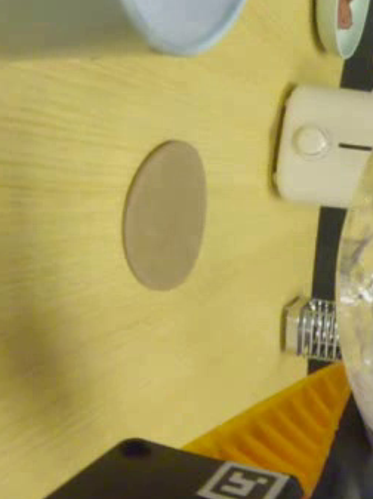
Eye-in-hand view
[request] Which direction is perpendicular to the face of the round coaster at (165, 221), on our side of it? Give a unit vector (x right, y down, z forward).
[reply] [0.85, 0.14, -0.51]
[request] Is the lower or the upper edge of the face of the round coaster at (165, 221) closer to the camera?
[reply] The upper edge
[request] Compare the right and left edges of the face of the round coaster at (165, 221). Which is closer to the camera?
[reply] The left edge
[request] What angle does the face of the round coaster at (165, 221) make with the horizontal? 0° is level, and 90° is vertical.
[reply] 0 degrees
